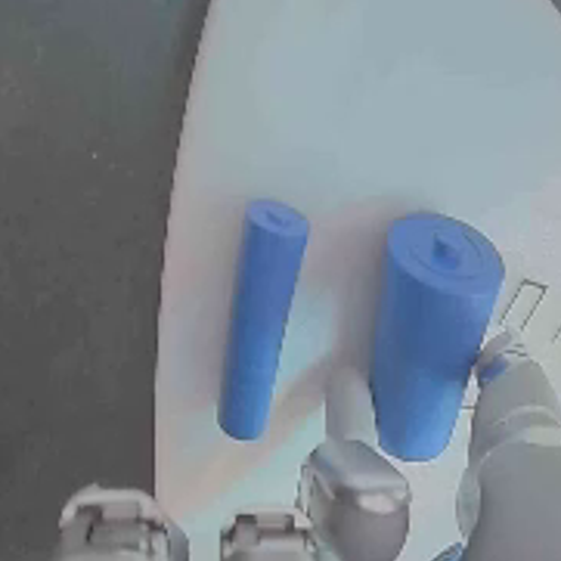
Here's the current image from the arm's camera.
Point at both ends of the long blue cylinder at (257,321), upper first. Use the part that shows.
(280,203) and (240,439)

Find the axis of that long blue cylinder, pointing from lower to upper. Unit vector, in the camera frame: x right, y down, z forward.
[0.21, -0.87, -0.44]

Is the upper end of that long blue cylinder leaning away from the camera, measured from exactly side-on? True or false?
false

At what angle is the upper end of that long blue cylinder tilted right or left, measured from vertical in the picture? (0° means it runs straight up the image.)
10 degrees right

